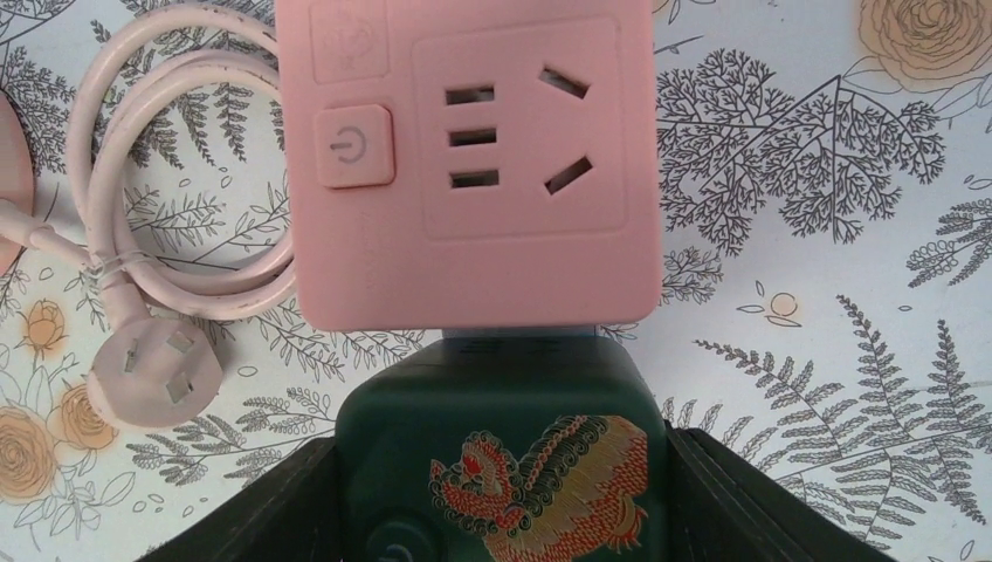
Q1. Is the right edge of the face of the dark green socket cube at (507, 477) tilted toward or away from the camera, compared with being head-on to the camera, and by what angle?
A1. 7 deg toward.

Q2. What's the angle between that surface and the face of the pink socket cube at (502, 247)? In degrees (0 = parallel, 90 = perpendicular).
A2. 4 deg.

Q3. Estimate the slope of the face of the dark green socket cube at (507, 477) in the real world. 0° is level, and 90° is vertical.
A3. 4 deg.

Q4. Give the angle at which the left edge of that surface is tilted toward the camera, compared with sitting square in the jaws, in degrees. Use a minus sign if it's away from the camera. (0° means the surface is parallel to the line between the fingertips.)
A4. -5

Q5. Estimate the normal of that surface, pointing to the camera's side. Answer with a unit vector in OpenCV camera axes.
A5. [-0.13, 0.01, -0.99]

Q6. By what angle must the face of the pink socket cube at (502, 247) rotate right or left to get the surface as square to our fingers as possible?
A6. Turn it 6 deg right.

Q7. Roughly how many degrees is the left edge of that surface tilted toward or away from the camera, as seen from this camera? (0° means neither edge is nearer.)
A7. 7 deg away.

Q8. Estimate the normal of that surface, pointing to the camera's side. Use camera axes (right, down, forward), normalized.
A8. [-0.14, 0.08, -0.99]

